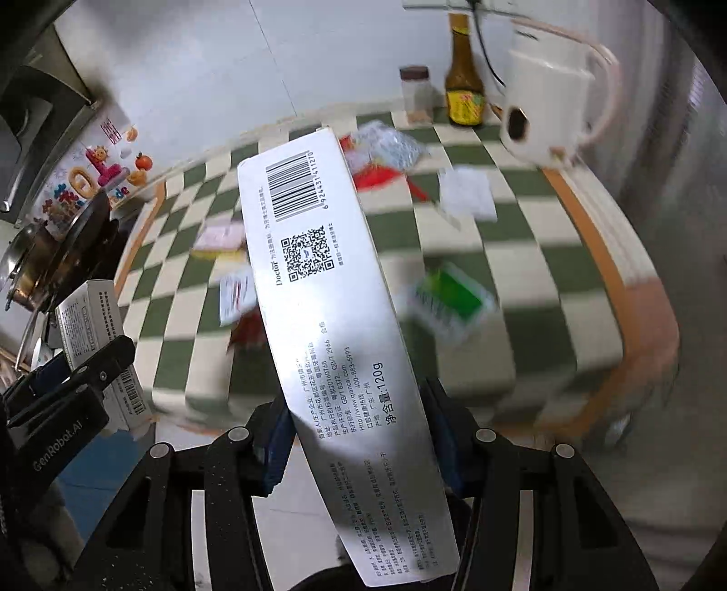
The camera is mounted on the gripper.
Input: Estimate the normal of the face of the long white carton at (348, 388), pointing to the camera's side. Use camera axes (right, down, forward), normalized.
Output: (-0.08, -0.16, -0.98)
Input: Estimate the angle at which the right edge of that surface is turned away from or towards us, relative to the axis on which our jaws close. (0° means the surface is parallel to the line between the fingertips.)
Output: towards by 5 degrees
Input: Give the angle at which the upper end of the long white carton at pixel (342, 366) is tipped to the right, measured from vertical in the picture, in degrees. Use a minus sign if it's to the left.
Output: -17
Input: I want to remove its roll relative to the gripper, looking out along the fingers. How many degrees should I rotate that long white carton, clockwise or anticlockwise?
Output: turn it clockwise by 18 degrees
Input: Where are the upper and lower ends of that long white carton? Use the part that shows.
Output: (281, 139) and (418, 584)
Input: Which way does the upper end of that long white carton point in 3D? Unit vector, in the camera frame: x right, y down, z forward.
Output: (-0.29, -0.94, 0.17)
